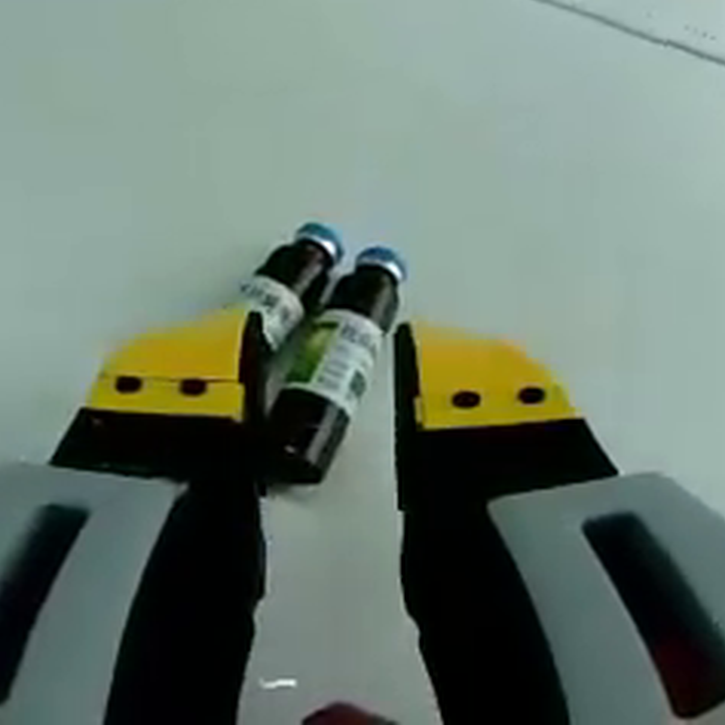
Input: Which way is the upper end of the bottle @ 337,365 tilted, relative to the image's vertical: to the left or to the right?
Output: Right
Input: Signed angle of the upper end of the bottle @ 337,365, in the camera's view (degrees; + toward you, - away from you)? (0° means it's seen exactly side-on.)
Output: -29
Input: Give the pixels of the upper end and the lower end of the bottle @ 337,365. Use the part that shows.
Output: 388,249 and 282,478
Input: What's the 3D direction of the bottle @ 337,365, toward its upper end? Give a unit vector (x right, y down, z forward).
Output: [0.33, -0.81, 0.48]
